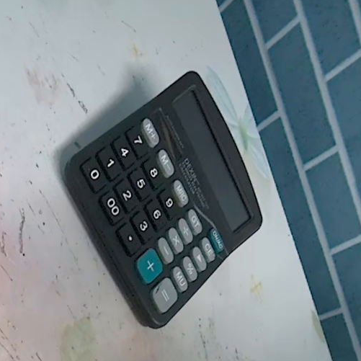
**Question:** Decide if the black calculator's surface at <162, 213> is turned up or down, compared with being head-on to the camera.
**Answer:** up

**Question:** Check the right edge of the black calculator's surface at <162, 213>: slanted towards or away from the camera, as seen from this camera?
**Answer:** away from the camera

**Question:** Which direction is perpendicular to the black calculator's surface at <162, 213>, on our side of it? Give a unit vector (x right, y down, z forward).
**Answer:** x=0.72, y=-0.40, z=-0.57

